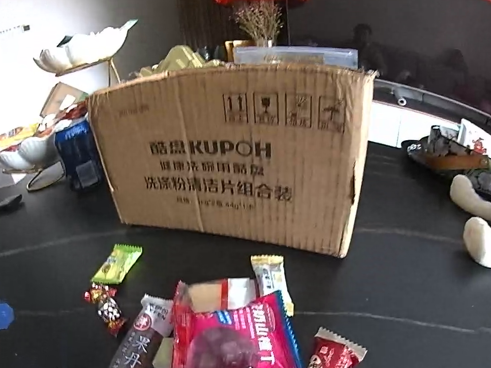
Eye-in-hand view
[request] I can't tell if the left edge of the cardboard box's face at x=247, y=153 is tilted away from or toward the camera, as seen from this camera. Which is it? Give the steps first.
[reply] Normal (right, down, forward): (-0.35, 0.42, -0.84)
Result: Away.
